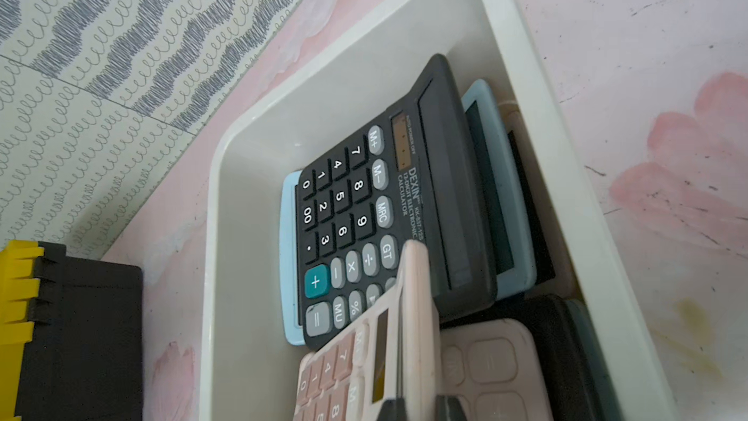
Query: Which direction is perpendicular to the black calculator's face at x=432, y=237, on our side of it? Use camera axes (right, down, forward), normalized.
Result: x=-0.72, y=-0.21, z=-0.66
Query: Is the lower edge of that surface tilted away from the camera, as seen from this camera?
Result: Nope
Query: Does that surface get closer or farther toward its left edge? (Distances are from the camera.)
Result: Farther
